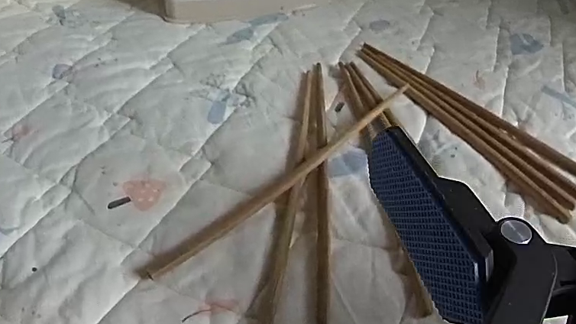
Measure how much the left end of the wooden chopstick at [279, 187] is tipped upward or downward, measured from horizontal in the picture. 36° down
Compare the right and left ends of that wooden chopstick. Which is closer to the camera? left
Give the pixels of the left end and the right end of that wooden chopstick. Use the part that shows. [144, 274] and [405, 86]
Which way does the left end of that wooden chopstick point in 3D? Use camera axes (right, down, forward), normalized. (-0.71, 0.51, -0.50)
